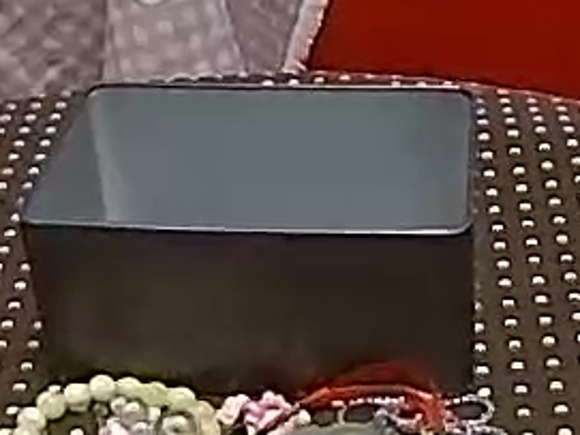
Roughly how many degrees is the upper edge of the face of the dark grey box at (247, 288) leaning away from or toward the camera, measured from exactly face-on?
37° toward
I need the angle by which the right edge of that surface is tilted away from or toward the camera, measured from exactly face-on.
10° toward
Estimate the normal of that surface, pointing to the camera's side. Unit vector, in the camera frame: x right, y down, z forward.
x=-0.12, y=0.55, z=-0.83
